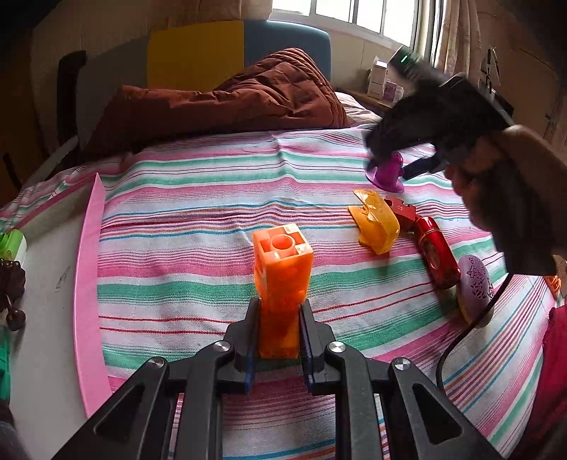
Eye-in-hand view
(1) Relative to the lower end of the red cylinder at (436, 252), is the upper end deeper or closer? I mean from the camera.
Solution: deeper
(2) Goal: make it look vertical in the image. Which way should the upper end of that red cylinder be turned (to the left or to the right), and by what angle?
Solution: turn it right by 23°
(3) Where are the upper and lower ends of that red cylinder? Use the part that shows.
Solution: (419, 217) and (450, 287)
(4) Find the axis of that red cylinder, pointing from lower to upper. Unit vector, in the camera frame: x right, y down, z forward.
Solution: [0.07, -0.69, 0.72]
